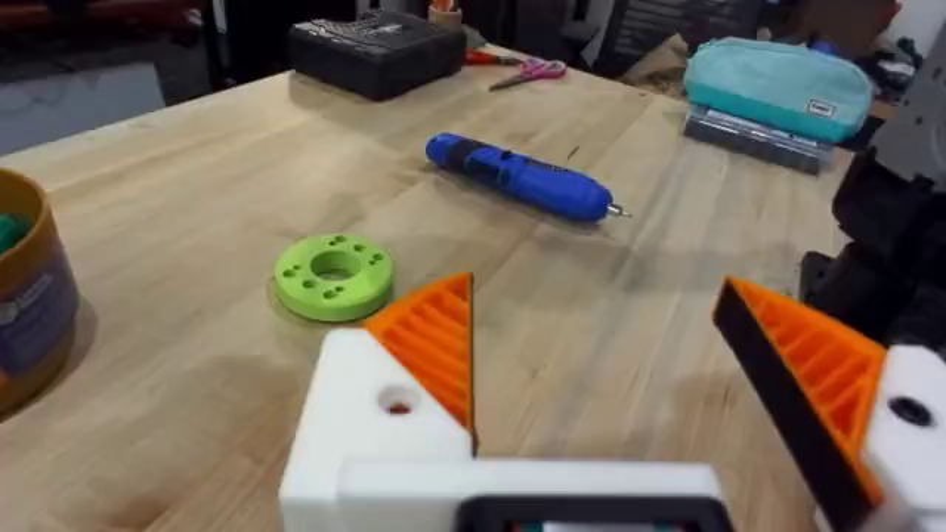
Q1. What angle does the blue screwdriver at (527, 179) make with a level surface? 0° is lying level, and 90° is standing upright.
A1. 2 degrees

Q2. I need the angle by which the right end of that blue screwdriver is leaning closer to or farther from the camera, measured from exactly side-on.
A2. closer by 19 degrees

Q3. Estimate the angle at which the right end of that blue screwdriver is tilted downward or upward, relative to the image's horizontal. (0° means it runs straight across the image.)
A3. down by 20 degrees

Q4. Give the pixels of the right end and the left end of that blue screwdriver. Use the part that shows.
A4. (629, 216) and (427, 143)

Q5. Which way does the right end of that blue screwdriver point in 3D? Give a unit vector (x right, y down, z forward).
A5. (0.86, 0.38, -0.35)

